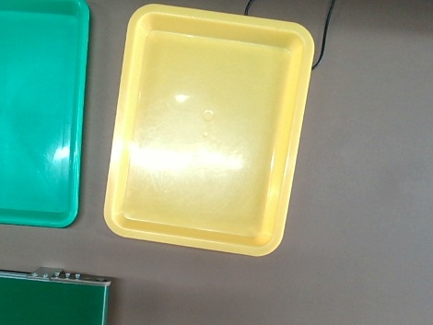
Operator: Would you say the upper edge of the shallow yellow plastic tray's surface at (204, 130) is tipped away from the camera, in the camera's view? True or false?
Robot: True
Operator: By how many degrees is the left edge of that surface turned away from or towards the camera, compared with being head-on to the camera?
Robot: 5° towards
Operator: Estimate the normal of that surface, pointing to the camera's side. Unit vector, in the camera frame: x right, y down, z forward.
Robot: (0.12, -0.08, -0.99)
